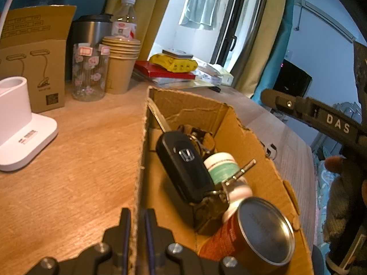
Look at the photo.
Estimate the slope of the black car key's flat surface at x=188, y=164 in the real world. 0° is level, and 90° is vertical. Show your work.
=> Normal (right, down, forward): (0.51, -0.58, -0.64)
Up: (0.34, -0.79, -0.50)
Result: 17°.
